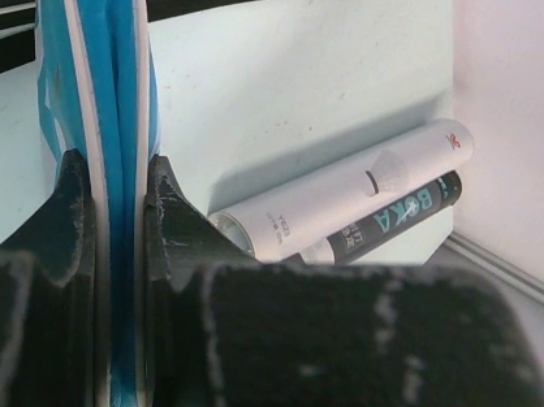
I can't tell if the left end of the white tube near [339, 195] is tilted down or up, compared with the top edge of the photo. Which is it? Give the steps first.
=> Ends: left [226, 251]; right [468, 131]
Result: Down
